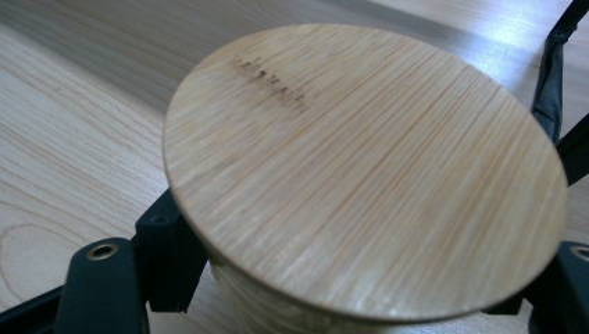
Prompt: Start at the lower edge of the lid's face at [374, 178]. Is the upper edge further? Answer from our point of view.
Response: Yes

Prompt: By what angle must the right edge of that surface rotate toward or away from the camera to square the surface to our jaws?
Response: Turn it toward the camera by 3°

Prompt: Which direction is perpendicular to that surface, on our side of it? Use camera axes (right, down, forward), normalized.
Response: [0.06, -0.61, -0.79]

